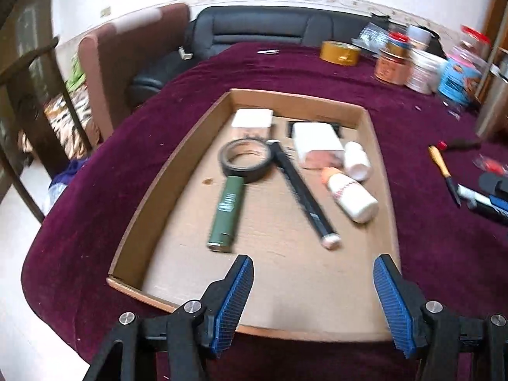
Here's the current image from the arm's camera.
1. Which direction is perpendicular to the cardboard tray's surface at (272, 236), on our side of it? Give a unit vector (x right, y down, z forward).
(-0.05, -0.68, -0.73)
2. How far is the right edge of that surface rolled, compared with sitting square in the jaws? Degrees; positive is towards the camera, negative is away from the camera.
-7
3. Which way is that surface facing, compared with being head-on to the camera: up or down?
up
